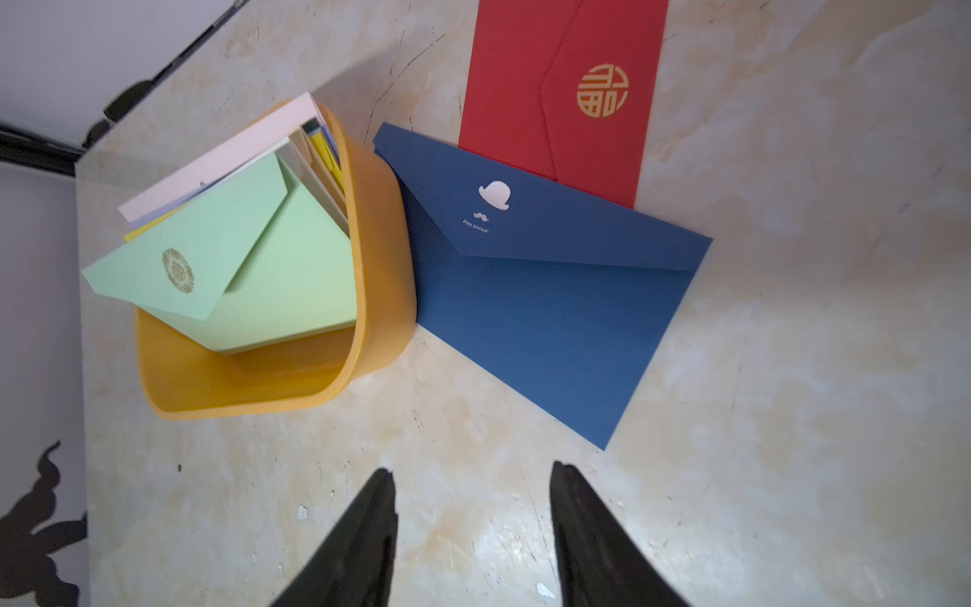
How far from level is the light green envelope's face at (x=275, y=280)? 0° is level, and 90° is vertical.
51°.
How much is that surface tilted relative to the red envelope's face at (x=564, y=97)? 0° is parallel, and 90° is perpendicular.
52°.
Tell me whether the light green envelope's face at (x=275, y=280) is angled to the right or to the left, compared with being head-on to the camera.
Left.
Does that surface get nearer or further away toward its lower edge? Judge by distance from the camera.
Further away.
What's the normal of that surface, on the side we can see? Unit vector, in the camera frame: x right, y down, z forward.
(-0.10, 0.76, -0.64)
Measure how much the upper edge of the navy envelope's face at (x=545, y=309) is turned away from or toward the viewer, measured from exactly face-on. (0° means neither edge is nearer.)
3° toward.
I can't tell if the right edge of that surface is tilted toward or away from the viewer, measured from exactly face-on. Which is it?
Toward.
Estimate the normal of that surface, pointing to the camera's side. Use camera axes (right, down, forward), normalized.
(-0.42, 0.03, -0.91)
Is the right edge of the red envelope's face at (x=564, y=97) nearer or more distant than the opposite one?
Nearer.
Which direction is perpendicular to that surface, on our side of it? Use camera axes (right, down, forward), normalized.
(-0.41, 0.00, -0.91)
